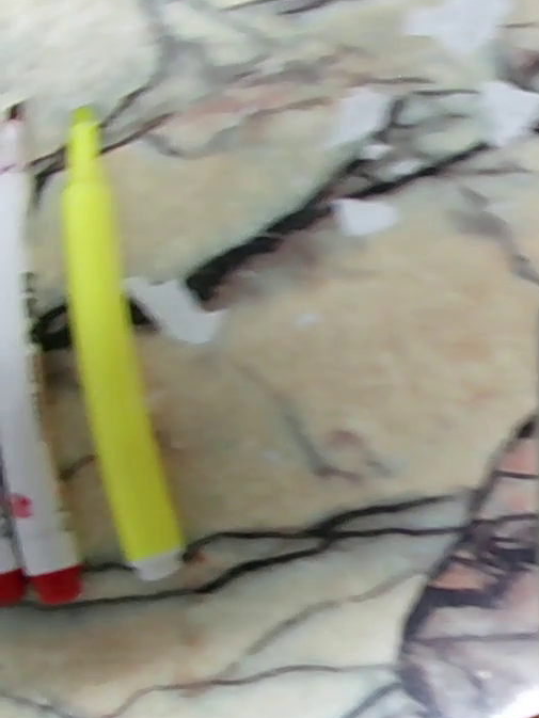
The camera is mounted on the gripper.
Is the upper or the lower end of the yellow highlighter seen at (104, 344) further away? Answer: The upper end
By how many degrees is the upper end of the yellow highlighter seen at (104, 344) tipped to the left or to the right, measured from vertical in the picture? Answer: To the left by 10°
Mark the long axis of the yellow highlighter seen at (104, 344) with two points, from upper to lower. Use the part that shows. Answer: (85, 108) and (164, 576)
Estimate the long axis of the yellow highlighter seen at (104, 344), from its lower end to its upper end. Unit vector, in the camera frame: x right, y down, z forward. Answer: x=-0.25, y=-0.96, z=0.14
